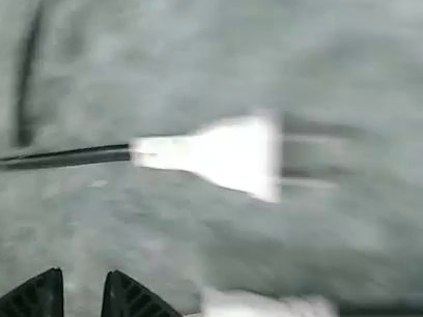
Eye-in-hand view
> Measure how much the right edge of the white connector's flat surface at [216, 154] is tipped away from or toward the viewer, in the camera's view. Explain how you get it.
Normal (right, down, forward): (-0.18, 0.42, -0.89)
Result: Toward by 11°
